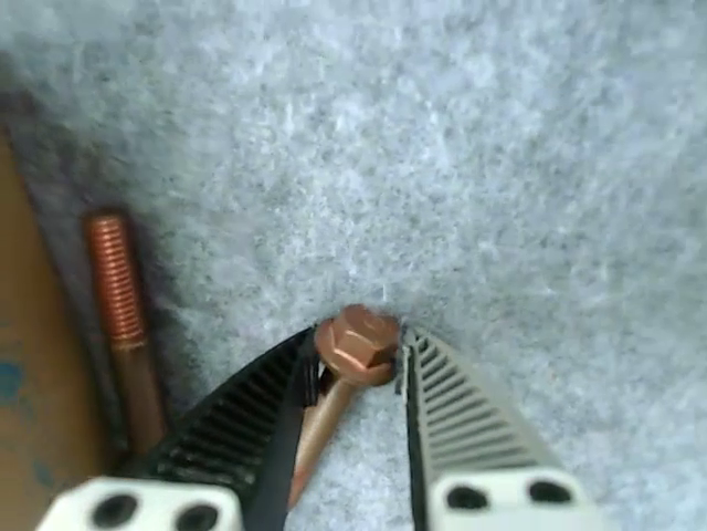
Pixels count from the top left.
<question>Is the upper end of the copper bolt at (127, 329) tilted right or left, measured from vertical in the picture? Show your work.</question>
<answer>Ends: upper (104, 210); lower (150, 451)
Result: left</answer>
